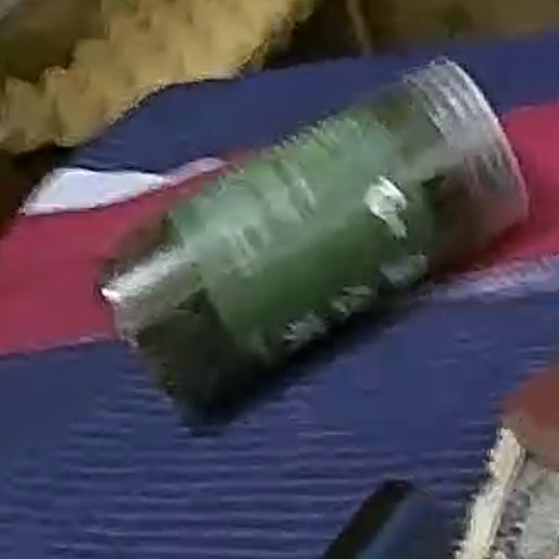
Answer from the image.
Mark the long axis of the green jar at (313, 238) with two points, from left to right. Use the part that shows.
(130, 355) and (502, 127)

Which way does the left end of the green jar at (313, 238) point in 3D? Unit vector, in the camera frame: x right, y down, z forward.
[-0.86, 0.51, -0.04]

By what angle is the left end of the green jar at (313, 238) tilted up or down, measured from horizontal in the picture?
32° down

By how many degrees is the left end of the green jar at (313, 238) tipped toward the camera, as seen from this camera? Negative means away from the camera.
5

